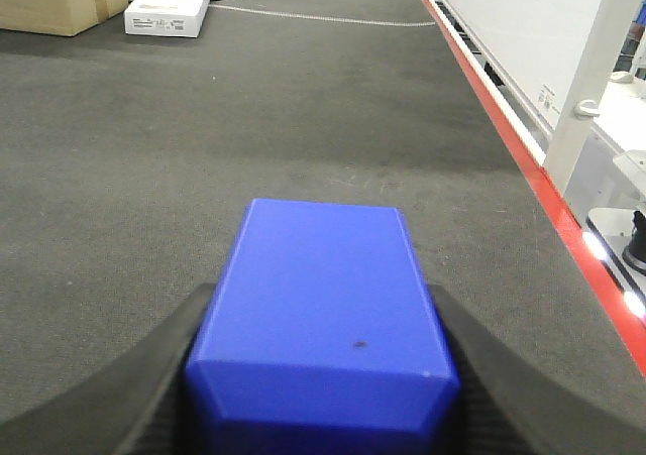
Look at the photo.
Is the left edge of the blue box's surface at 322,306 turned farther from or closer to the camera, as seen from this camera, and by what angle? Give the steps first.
Normal (right, down, forward): [0.07, -0.86, -0.51]
Result: Closer to the camera by 6 deg.
